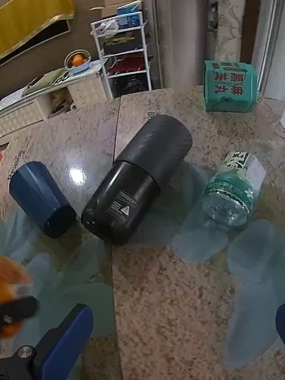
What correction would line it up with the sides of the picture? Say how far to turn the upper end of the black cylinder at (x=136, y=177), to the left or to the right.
turn it to the left by 33 deg
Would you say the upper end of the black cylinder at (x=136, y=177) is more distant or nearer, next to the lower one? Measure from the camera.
more distant
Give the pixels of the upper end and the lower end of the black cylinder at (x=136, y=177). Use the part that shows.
(x=177, y=120) and (x=101, y=238)
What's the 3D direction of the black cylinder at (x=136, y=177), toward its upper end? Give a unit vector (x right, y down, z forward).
[0.48, -0.81, 0.34]
